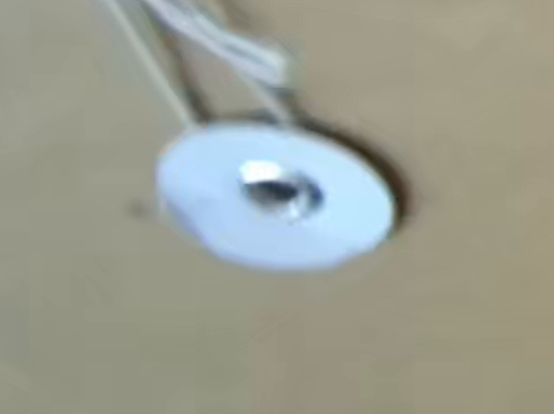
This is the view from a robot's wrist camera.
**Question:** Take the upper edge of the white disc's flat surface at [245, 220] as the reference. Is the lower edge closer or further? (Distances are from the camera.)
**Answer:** further

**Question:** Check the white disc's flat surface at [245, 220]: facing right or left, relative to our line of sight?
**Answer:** left

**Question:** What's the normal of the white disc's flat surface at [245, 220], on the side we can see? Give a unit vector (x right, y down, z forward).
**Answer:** x=-0.50, y=0.73, z=-0.46

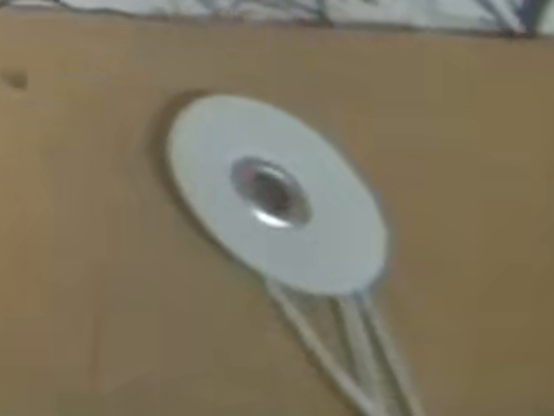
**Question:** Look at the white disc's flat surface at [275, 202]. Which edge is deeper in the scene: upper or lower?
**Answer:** upper

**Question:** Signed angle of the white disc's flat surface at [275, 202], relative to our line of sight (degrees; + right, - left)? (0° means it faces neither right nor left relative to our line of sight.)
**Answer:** 40

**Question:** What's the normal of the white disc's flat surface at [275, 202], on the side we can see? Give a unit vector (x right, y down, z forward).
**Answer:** x=0.60, y=-0.37, z=-0.71

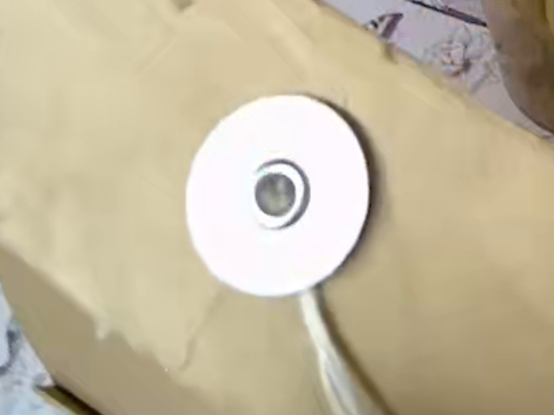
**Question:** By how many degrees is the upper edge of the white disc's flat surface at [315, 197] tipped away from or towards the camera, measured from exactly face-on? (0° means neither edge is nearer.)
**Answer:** 2 degrees away

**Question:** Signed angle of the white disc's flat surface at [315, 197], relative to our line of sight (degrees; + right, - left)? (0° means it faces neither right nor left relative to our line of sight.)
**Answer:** -22

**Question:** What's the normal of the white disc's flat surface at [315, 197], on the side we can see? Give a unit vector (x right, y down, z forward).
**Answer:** x=-0.42, y=-0.02, z=-0.91

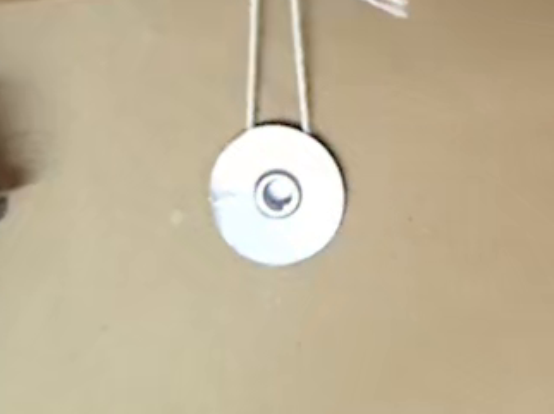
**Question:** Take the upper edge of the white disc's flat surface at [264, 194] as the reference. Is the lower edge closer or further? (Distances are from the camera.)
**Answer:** further

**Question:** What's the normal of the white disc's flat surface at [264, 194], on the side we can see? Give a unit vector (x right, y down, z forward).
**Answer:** x=-0.17, y=0.41, z=-0.90

